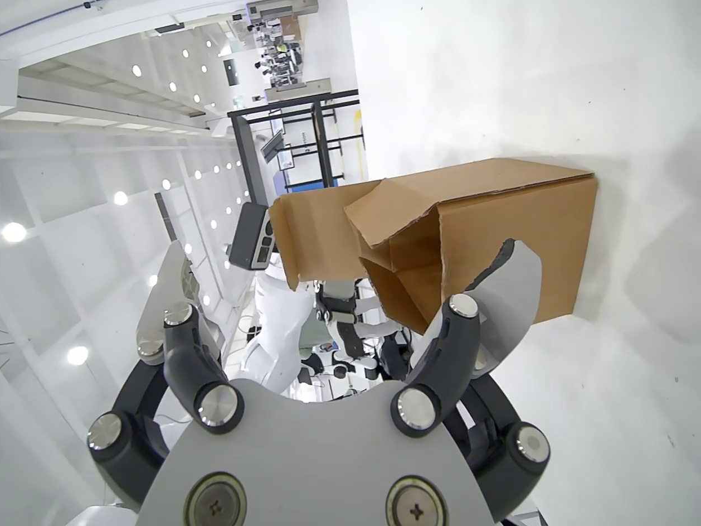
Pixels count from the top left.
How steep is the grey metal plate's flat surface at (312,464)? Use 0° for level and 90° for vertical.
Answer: 80 degrees.
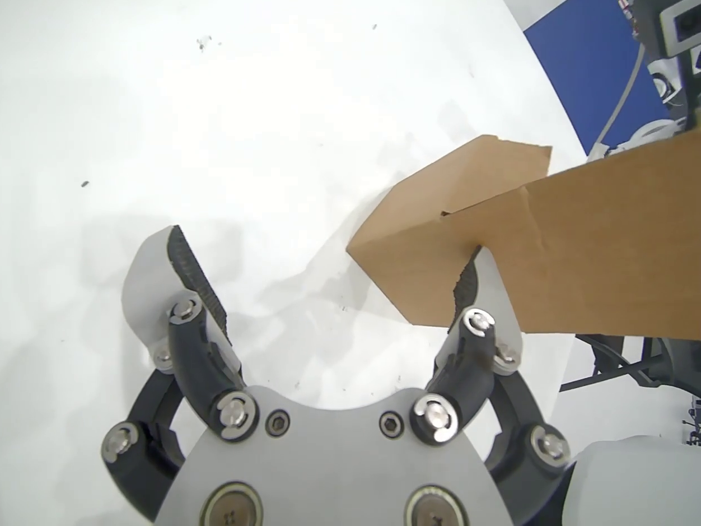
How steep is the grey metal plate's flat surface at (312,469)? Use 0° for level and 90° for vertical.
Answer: 42 degrees.
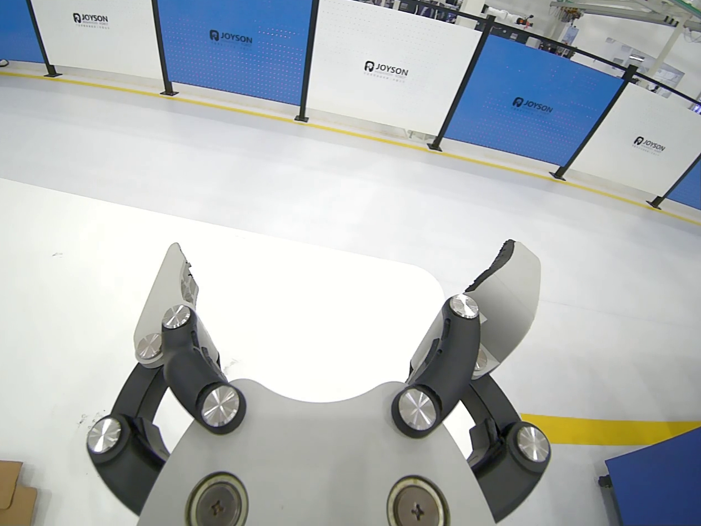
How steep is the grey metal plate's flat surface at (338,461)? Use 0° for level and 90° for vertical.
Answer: 3 degrees.
